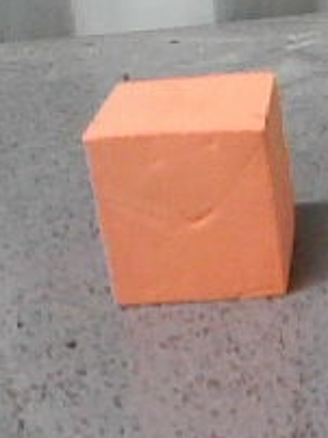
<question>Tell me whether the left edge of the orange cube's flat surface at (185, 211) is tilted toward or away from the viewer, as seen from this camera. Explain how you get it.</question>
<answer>Normal (right, down, forward): x=-0.15, y=0.40, z=-0.90
Result: Away from the viewer.</answer>
